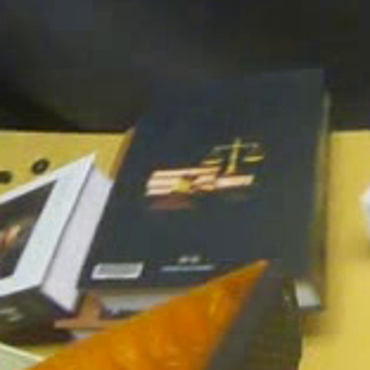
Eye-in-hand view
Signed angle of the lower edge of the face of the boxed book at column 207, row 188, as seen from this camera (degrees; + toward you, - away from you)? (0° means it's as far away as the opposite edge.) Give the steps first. Normal (right, down, forward): x=-0.30, y=-0.72, z=-0.62
Result: 49
